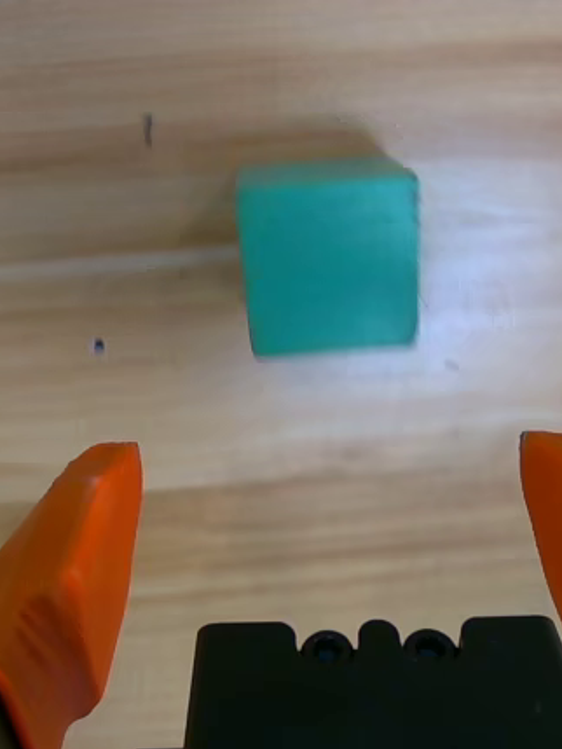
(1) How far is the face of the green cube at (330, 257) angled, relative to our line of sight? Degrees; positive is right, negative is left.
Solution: 4
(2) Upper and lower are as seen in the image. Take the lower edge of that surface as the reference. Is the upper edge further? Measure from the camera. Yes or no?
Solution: no
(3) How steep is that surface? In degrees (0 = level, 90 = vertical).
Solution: 2 degrees
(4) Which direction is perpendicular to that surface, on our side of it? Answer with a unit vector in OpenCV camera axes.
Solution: x=0.00, y=0.37, z=-0.93
